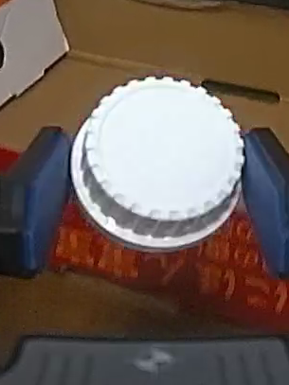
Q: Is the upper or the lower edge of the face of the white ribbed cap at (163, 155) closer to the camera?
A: The lower edge
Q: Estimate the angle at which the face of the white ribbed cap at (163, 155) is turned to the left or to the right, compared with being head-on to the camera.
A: 6 degrees to the right
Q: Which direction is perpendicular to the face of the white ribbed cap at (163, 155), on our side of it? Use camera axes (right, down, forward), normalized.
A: (0.08, -0.44, -0.90)
